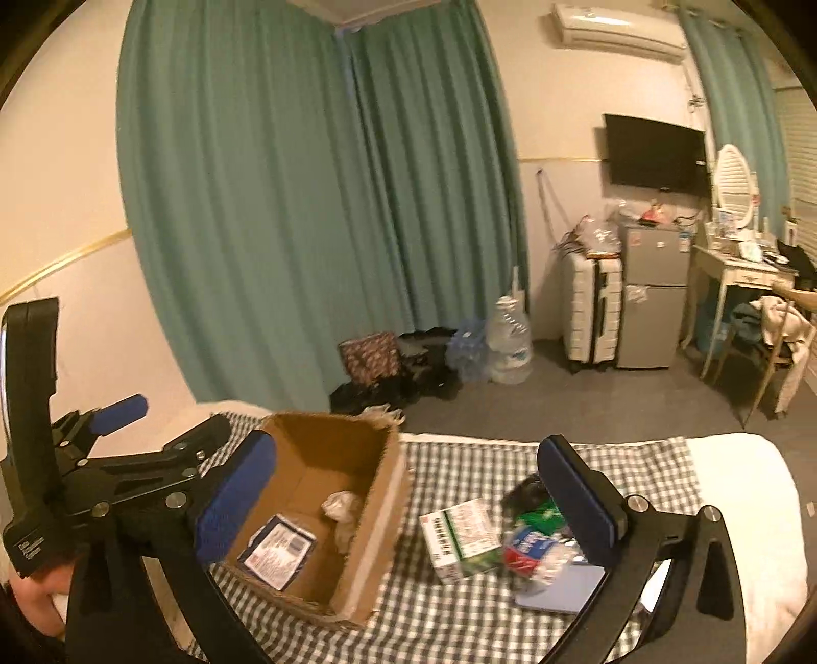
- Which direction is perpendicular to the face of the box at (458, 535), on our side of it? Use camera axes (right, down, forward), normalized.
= [-0.20, -0.86, -0.47]
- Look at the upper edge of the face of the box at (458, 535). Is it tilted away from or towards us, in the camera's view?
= Away
